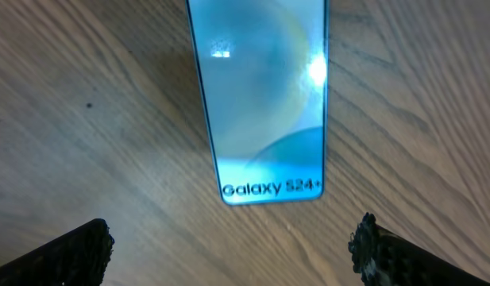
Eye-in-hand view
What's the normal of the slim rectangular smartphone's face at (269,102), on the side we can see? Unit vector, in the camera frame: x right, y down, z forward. (-0.01, 0.41, -0.91)
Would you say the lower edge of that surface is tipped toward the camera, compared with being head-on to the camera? no
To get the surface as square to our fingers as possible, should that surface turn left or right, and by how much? turn it 2° right
